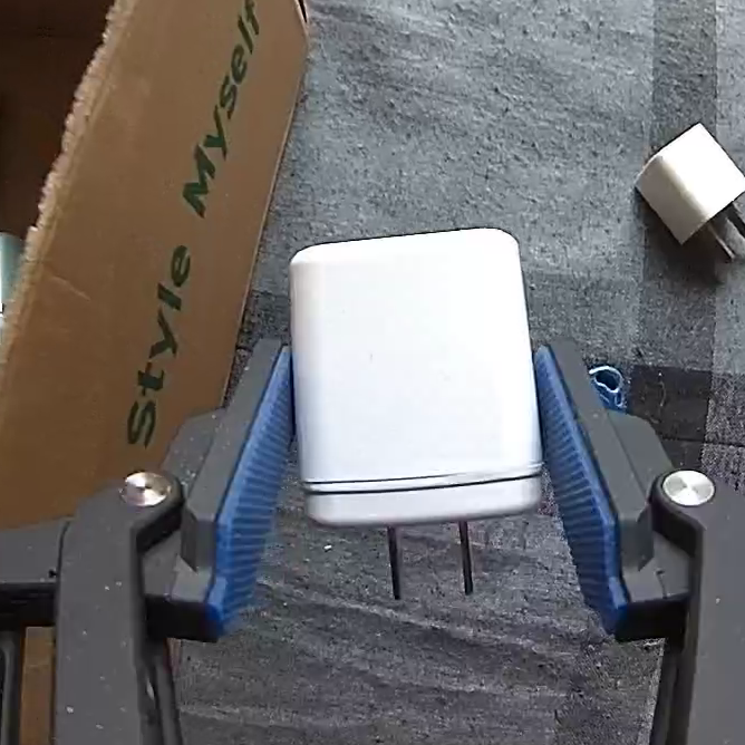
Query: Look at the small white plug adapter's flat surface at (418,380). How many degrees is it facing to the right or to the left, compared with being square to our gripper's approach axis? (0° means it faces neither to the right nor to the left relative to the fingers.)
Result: left by 6 degrees
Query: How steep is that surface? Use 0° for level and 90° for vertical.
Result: 2 degrees
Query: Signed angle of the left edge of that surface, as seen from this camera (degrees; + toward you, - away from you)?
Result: -4
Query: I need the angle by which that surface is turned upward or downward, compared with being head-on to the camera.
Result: up by 6 degrees
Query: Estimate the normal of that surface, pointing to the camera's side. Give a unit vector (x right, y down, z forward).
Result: [-0.14, -0.11, -0.98]
